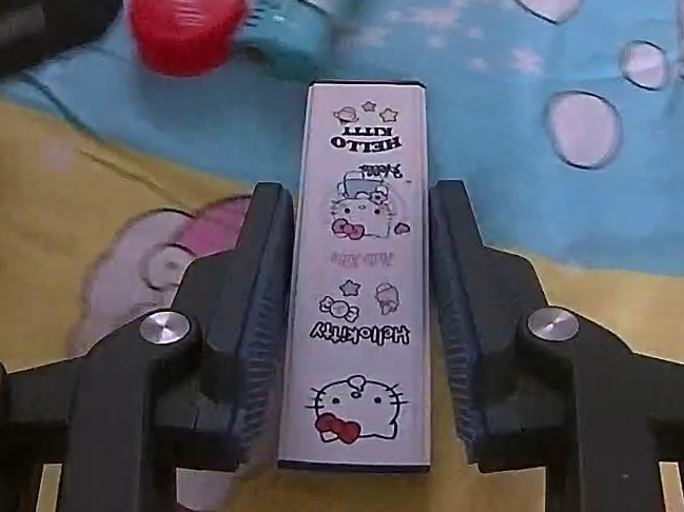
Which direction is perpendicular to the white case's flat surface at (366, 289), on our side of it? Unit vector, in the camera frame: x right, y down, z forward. x=-0.06, y=-0.33, z=-0.94
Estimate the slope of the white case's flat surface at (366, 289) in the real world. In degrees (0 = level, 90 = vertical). 0°.
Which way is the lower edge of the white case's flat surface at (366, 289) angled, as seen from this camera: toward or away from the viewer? Toward.
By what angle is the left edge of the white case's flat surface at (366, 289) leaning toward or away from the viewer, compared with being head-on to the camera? Away by 2°.
